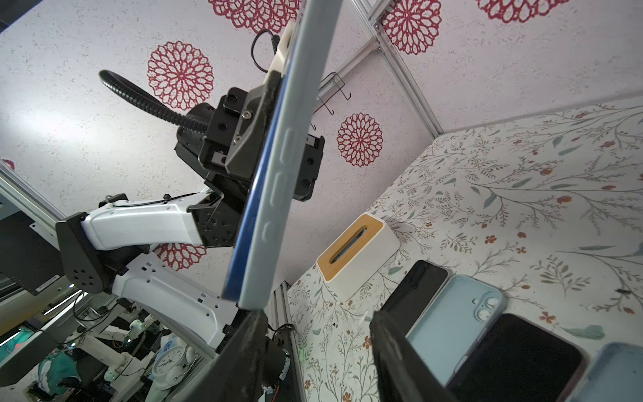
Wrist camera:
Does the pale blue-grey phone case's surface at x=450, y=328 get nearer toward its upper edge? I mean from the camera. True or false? False.
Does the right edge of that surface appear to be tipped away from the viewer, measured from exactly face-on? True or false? False.
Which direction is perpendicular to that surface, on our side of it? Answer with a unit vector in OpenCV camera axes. (-0.64, -0.73, -0.25)
